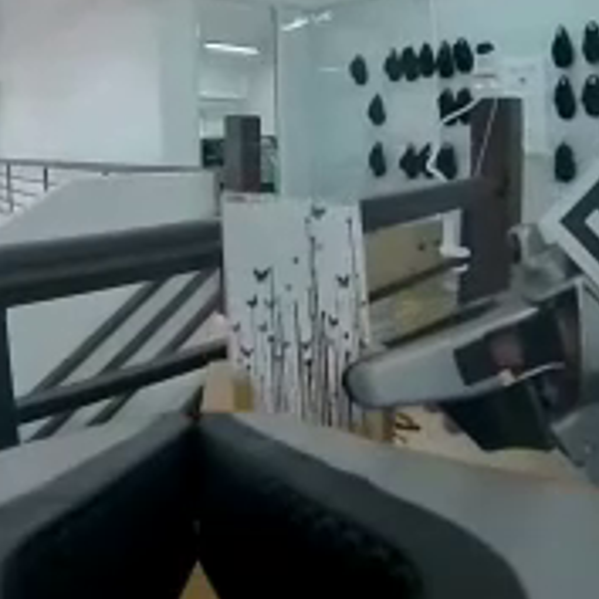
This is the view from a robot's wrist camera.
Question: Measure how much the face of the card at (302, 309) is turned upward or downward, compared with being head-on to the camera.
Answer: Downward by 4 degrees.

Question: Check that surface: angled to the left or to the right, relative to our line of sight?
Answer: To the right.

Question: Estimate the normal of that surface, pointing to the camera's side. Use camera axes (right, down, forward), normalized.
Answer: x=0.52, y=0.05, z=-0.85

